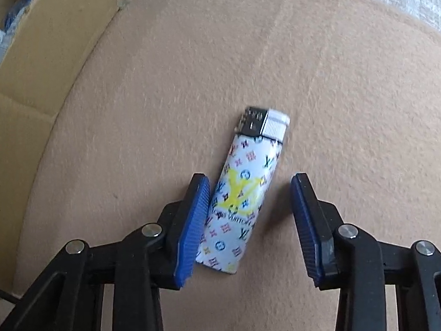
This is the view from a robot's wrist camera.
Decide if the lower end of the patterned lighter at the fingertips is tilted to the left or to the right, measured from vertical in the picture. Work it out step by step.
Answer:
Ends: lower x=211, y=267; upper x=270, y=108
Result: to the left
